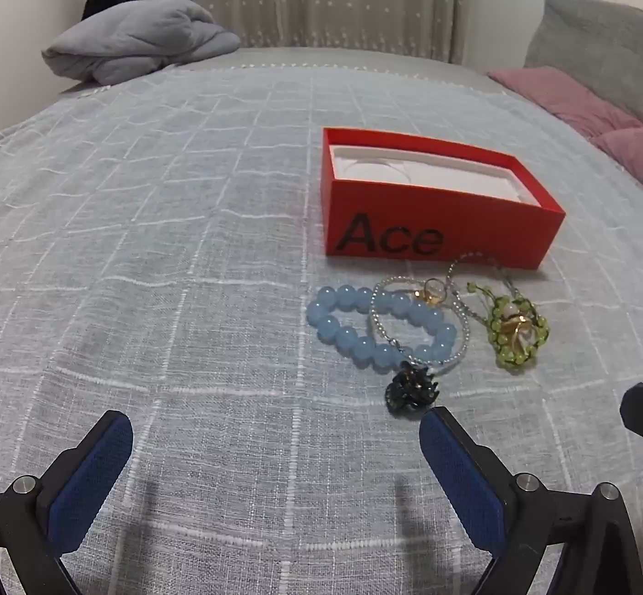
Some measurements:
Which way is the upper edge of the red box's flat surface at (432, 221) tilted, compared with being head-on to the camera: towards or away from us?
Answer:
towards us
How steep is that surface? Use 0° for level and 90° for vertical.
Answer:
87 deg
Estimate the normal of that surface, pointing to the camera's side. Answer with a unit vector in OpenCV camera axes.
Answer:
[0.04, 0.72, -0.69]
